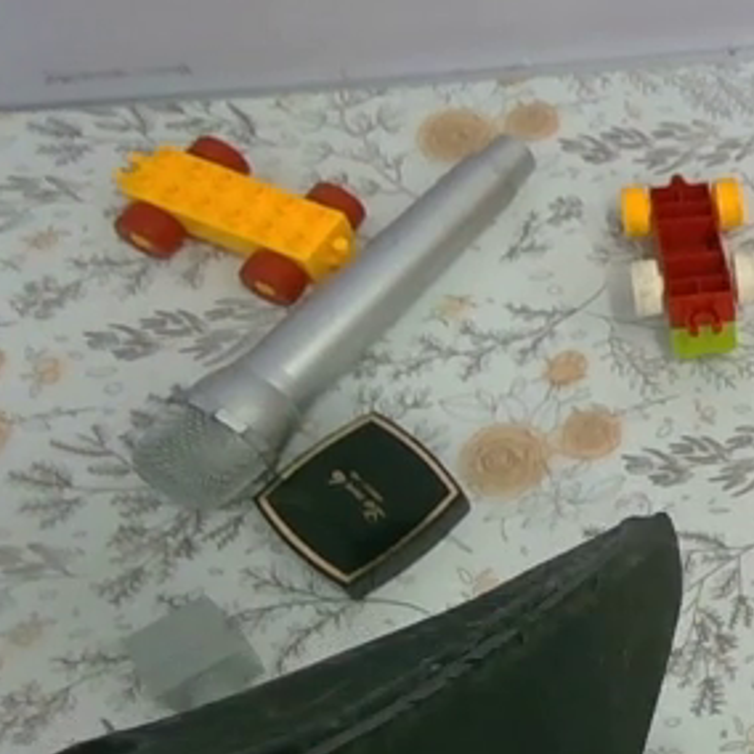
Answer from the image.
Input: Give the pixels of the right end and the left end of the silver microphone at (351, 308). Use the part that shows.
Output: (523, 147) and (158, 490)
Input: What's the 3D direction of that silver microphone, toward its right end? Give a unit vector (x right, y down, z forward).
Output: [0.61, -0.70, 0.37]
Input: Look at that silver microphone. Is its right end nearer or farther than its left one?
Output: farther
